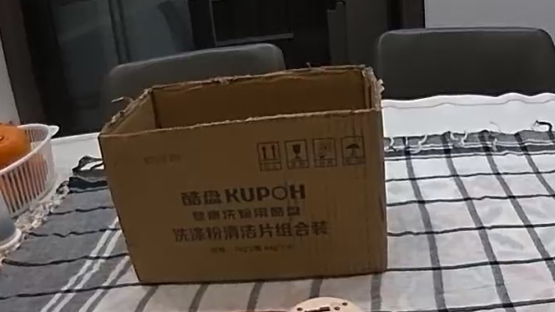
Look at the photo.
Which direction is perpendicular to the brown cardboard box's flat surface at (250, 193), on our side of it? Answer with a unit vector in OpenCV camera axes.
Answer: [-0.12, 0.42, -0.90]
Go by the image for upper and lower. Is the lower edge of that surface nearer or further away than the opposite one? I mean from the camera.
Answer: further away
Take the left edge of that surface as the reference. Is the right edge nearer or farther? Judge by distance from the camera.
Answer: nearer
